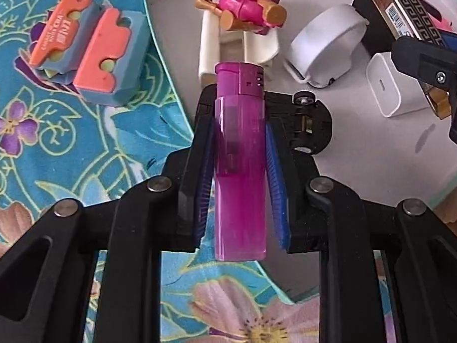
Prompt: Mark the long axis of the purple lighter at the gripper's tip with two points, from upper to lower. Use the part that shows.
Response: column 242, row 62 and column 237, row 260

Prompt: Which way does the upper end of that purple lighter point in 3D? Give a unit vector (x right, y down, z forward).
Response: x=0.03, y=-1.00, z=-0.01

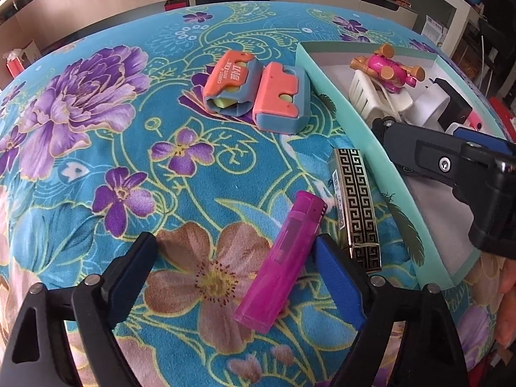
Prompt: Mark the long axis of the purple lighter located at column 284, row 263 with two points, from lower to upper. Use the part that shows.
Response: column 248, row 327 and column 315, row 195

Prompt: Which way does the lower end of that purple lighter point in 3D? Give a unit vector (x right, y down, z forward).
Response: x=-0.45, y=0.82, z=-0.35

